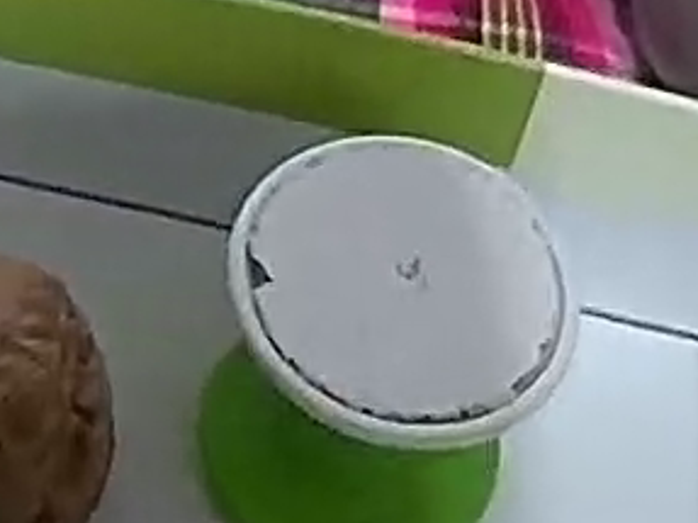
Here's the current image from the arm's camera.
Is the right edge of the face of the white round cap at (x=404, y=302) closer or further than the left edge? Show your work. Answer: Normal (right, down, forward): [0.20, -0.57, -0.80]
Result: further
